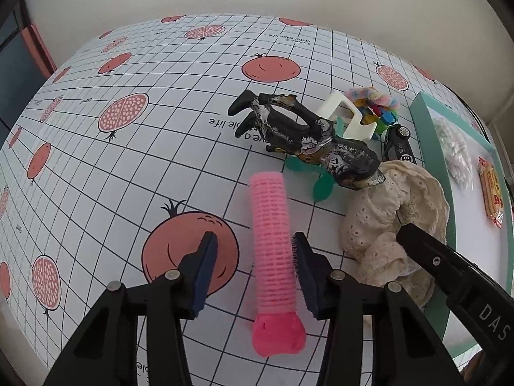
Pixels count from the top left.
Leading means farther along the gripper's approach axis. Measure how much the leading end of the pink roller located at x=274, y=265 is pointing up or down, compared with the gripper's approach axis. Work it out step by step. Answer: Ends: upper x=266, y=172; lower x=279, y=356
Axis, lower to upper (right, down, forward): [-0.06, -0.92, 0.39]
Fingers: [-0.03, -0.29, 0.96]
Result: up by 50°
